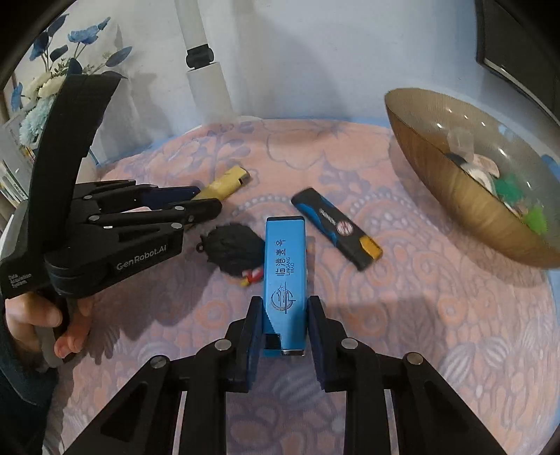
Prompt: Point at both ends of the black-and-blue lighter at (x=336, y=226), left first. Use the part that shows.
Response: (x=297, y=190) and (x=374, y=264)

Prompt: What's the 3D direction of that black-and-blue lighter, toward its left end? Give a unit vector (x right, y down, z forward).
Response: (-0.53, -0.61, 0.59)

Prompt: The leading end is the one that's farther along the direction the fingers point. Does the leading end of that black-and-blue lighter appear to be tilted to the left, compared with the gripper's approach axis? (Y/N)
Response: Y

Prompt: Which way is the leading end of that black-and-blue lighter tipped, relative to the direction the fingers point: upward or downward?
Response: upward

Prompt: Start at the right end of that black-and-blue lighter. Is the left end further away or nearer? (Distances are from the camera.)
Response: further away

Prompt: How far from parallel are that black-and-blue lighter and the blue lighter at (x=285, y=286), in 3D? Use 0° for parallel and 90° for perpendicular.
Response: 35 degrees

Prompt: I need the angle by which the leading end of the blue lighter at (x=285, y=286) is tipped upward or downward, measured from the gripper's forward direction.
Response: upward by 53 degrees

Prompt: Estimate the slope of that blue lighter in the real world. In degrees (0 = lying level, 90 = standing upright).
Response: 11 degrees

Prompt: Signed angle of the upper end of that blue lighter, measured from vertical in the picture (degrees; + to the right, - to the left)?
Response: -1

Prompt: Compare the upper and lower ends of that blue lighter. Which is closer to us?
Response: the lower end

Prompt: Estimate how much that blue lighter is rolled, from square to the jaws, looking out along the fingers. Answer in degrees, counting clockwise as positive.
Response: -1

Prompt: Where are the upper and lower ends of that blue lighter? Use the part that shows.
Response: (x=283, y=216) and (x=286, y=356)

